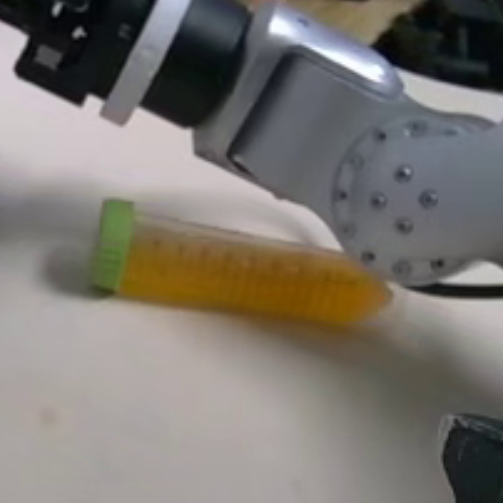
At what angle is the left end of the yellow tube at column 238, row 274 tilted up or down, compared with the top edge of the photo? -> Up by 10°.
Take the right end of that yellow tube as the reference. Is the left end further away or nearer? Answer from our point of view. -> Nearer.
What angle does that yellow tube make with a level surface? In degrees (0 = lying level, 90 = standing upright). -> 3°.
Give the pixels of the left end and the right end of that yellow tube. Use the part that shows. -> column 94, row 250 and column 389, row 300
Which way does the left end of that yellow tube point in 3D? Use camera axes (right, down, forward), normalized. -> x=-0.96, y=-0.18, z=-0.23
